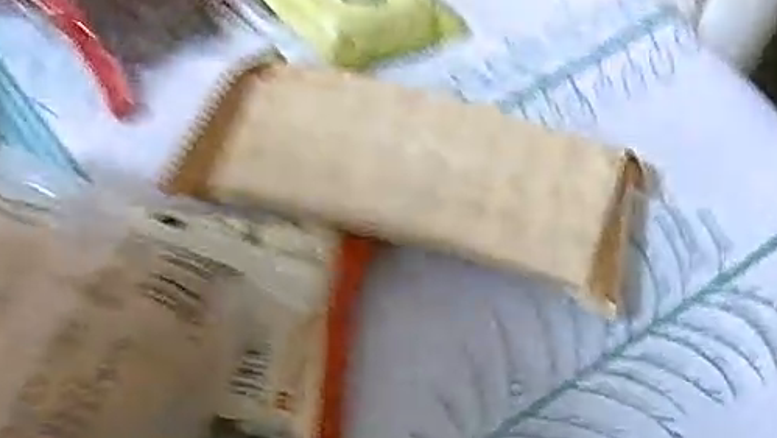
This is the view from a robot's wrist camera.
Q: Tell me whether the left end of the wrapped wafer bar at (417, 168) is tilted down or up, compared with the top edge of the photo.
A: Up.
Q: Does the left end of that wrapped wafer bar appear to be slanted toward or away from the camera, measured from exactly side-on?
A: Away.
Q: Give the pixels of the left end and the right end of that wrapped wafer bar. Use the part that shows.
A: (191, 116) and (637, 239)
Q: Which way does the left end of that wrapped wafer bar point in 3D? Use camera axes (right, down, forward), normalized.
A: x=-0.95, y=-0.26, z=0.19
